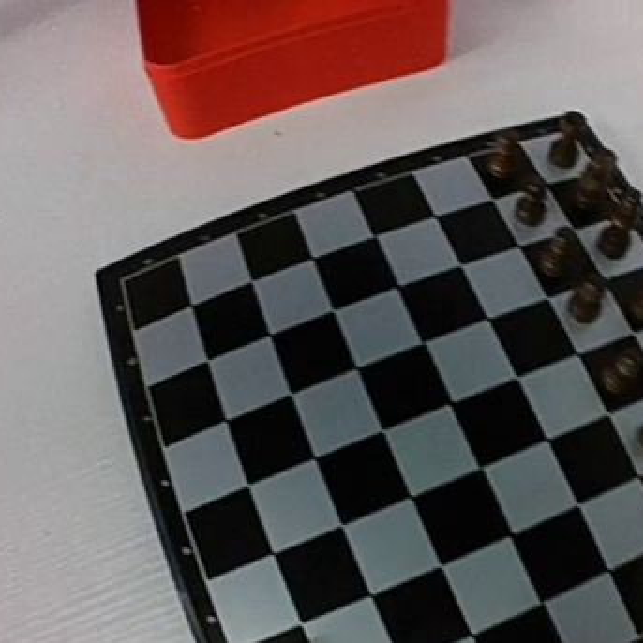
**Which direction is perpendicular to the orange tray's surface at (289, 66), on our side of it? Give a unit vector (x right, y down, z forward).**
x=0.32, y=0.81, z=-0.50

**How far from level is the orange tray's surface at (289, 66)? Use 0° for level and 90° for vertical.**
88 deg

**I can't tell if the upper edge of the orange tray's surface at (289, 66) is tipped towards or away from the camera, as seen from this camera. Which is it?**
Towards the camera

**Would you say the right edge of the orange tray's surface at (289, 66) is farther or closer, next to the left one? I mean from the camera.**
Farther

